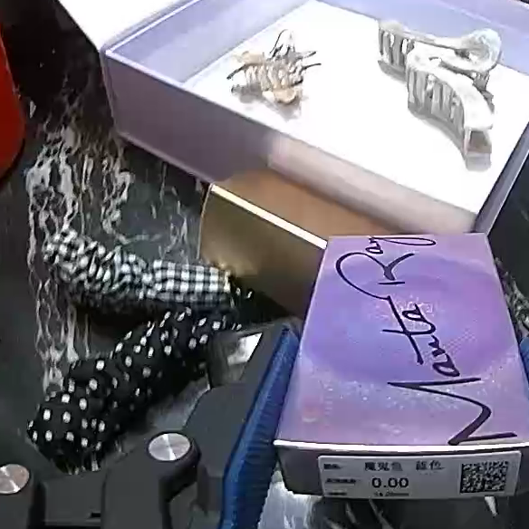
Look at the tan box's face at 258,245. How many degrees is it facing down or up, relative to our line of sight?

down by 23 deg

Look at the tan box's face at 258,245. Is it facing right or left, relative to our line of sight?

left

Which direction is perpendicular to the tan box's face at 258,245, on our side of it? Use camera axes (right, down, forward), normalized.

x=-0.54, y=0.35, z=-0.77

